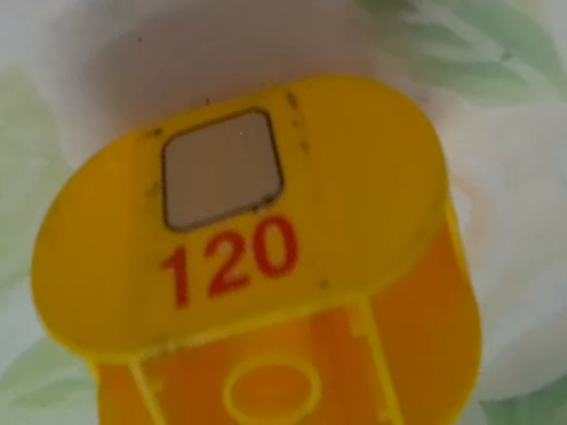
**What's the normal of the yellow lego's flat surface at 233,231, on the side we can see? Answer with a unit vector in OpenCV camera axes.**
(-0.24, -0.61, -0.76)

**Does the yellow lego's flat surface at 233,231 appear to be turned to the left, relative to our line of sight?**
yes

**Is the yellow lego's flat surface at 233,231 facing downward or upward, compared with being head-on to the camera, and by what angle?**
38° up

